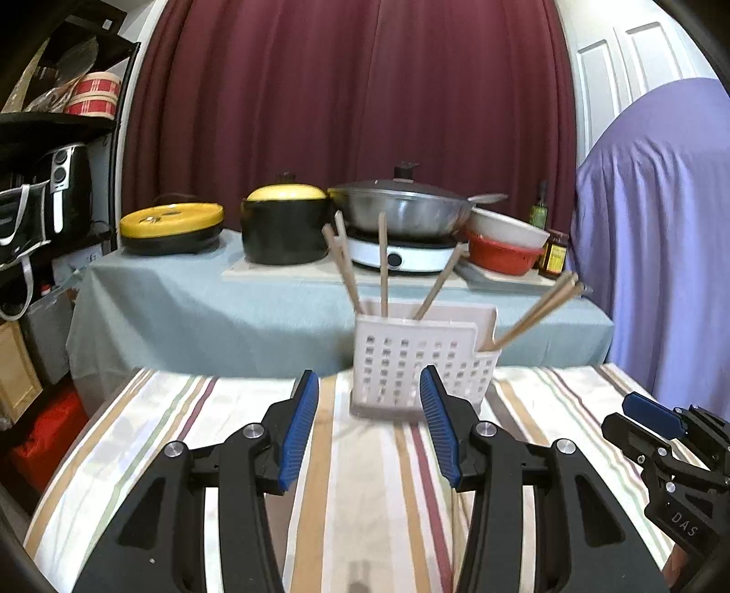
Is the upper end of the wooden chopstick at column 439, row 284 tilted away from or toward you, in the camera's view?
toward me

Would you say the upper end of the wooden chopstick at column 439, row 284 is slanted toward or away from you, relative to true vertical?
toward me

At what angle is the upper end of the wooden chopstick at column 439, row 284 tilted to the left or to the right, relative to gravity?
20 deg to the right

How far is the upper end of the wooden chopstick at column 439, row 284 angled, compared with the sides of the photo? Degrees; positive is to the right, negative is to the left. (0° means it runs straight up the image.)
31

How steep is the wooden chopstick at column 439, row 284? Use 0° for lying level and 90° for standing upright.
64 deg

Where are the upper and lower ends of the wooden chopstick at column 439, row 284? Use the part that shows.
column 461, row 247 and column 416, row 321

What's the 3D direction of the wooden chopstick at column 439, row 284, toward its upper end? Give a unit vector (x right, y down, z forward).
(0.29, -0.70, -0.65)

